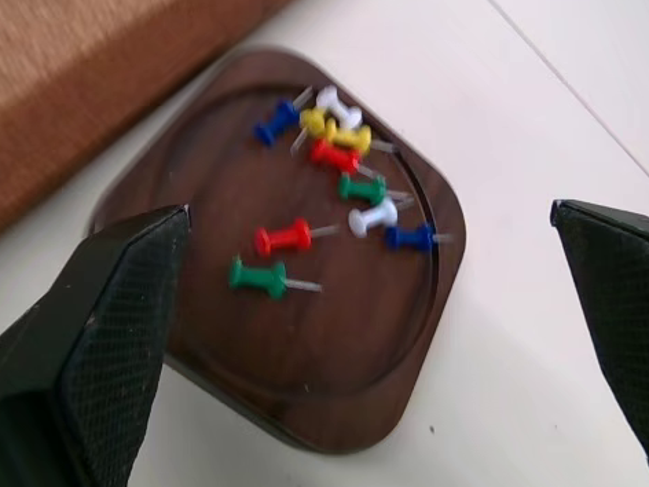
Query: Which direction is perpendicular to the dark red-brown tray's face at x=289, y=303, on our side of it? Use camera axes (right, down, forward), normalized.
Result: [0.54, -0.23, -0.81]
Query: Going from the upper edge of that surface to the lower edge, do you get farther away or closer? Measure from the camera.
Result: closer
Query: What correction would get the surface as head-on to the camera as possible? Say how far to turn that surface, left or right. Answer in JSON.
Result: {"turn": "left", "degrees": 30}
